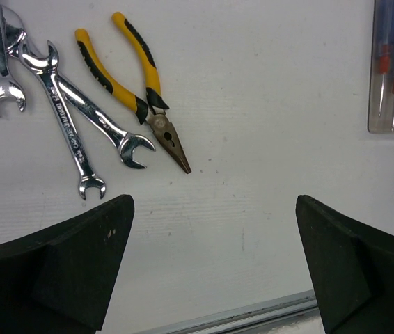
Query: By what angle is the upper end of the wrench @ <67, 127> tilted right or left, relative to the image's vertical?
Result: Left by 22 deg
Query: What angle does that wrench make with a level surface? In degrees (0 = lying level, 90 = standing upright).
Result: 2 deg
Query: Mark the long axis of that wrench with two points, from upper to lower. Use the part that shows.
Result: <31, 40> and <96, 200>
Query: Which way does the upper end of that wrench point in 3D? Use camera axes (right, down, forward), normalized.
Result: x=-0.28, y=-0.94, z=-0.19
